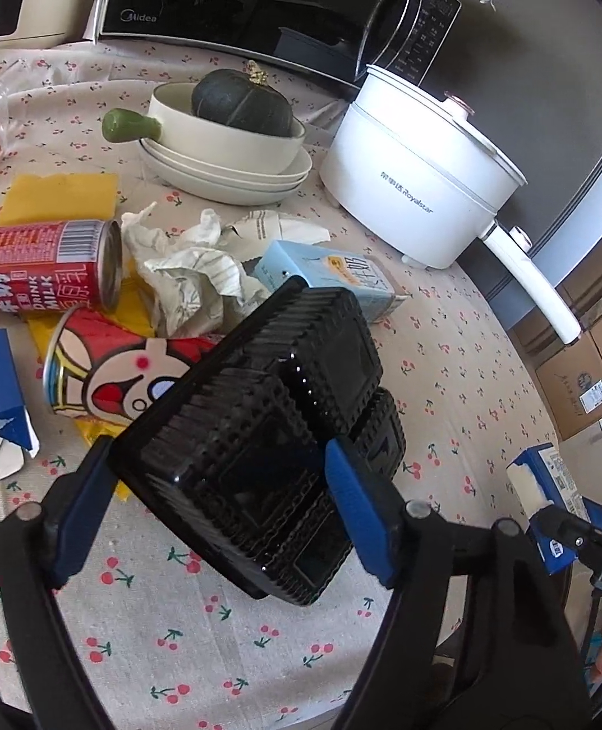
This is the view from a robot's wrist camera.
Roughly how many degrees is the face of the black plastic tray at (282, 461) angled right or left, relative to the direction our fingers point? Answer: Right by 37°.
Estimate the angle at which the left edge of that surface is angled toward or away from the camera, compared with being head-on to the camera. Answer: Toward the camera by 48°.
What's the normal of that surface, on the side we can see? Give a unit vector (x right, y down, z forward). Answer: [0.76, 0.02, -0.65]
